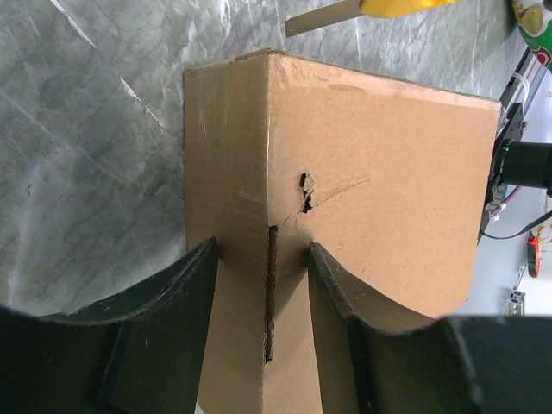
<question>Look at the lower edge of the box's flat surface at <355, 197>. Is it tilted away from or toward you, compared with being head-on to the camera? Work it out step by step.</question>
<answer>Normal (right, down, forward): (0.67, 0.19, -0.72)
Result: away from me</answer>
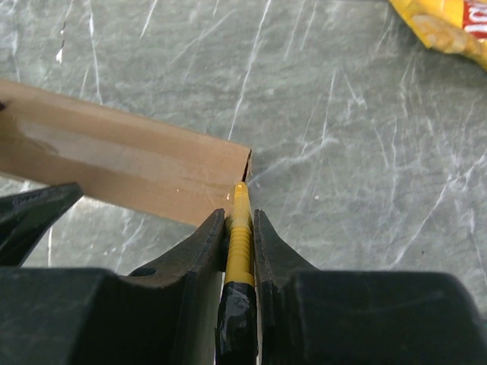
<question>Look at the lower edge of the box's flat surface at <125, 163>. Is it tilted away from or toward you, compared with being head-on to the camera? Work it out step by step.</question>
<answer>Normal (right, down, forward): (0.04, -0.12, -0.99)
Result: toward me</answer>
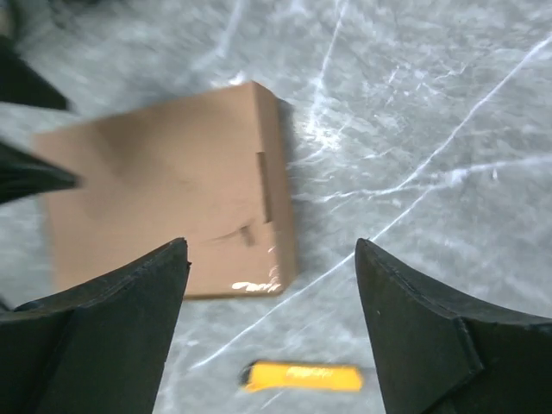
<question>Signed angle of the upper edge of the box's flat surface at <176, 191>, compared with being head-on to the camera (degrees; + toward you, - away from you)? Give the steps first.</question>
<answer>Normal (right, down, forward): (-0.34, 0.08, -0.94)
Result: 3</answer>
